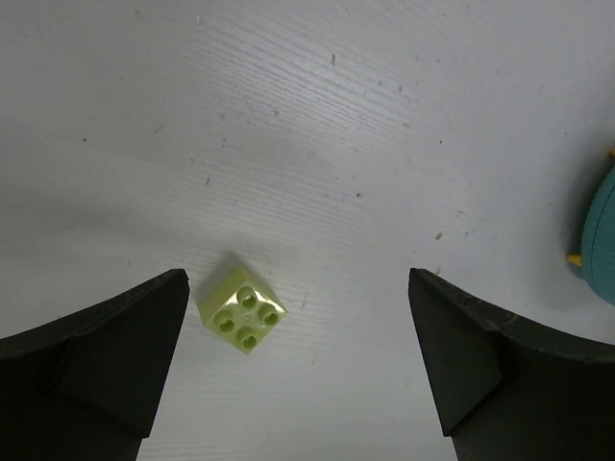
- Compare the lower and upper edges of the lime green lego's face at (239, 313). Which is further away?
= The lower edge.
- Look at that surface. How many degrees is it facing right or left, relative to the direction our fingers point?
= Right by 25°.
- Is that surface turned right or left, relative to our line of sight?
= Right.
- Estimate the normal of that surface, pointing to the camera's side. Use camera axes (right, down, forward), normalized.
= [0.35, 0.26, -0.90]
